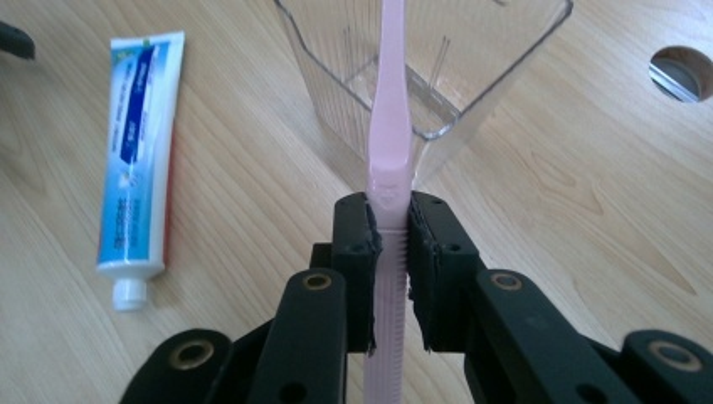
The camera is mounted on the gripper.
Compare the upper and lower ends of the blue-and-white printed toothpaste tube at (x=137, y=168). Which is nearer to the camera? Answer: the lower end
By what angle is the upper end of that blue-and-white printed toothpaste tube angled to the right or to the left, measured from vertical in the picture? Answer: 4° to the right
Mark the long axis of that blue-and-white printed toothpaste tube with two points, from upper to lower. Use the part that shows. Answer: (x=147, y=23) and (x=128, y=310)
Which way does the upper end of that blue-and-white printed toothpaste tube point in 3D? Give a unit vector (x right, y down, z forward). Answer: [-0.16, -0.92, 0.36]
